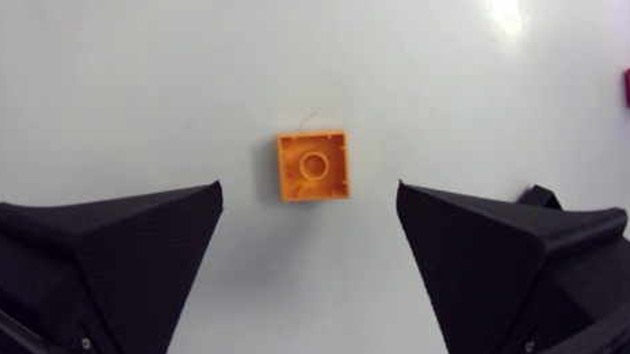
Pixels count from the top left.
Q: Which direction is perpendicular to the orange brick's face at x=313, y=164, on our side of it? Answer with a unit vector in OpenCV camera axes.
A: [-0.04, 0.22, -0.98]
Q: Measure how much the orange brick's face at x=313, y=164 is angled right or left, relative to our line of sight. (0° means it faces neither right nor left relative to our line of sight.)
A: 2 degrees left
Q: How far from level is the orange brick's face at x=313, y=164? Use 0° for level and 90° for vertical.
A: 2 degrees
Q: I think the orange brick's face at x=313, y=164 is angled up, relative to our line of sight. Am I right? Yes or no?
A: no
